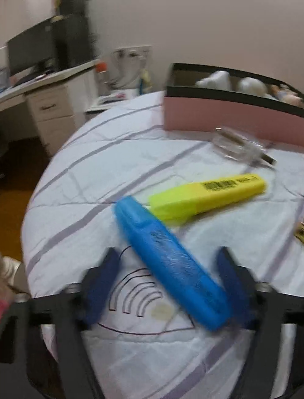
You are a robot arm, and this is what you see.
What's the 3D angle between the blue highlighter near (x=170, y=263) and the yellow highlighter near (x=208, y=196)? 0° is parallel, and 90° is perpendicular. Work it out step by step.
Ends: lower (x=225, y=323); upper (x=118, y=200)
Axis, upper to lower (right, down, forward): [0.59, 0.62, -0.52]
Other ends: right (x=264, y=178); left (x=151, y=213)
Other axis, left to right: [0.95, -0.26, 0.17]
Result: 72 deg
